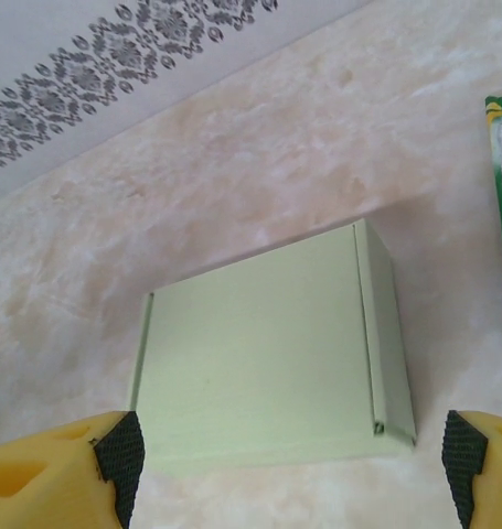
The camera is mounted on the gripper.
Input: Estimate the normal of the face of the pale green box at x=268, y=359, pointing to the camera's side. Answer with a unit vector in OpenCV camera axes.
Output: x=-0.57, y=-0.43, z=-0.70
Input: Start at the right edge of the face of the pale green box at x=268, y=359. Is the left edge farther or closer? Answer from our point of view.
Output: farther
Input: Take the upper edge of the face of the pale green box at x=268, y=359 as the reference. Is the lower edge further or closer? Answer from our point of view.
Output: closer
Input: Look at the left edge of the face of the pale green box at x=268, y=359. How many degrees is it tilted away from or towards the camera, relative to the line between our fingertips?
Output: 30° away
